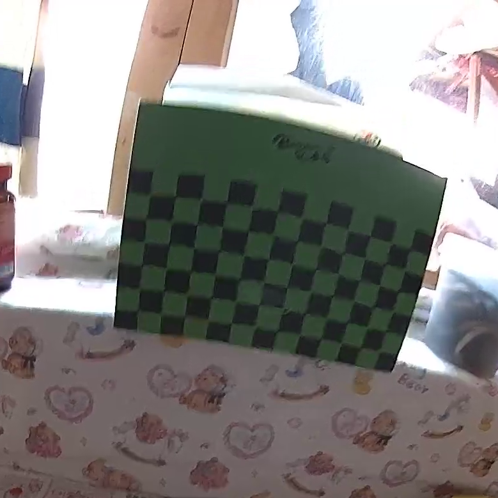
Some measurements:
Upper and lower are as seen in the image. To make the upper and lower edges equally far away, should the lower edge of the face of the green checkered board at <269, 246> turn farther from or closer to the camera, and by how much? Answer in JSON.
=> {"turn": "closer", "degrees": 8}
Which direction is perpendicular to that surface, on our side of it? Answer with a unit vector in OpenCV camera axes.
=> [0.08, 0.14, -0.99]
